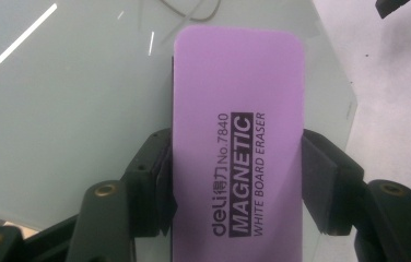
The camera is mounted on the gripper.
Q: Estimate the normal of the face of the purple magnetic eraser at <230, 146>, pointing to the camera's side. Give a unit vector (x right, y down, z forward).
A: [0.08, -0.10, -0.99]
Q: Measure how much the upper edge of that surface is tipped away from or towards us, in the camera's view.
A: 2° away from us
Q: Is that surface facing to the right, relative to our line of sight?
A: yes
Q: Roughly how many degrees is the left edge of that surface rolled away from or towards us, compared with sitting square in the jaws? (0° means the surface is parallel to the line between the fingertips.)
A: 6° towards us
